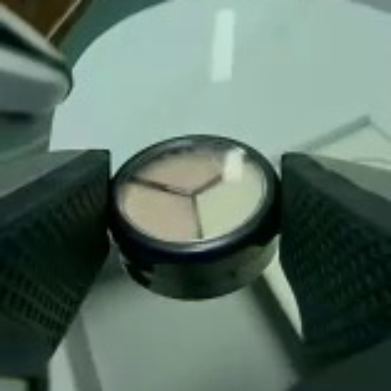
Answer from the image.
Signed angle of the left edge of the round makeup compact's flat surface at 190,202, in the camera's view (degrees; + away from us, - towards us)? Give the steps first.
Normal (right, down, forward): (0.08, -0.48, -0.87)
Result: -4
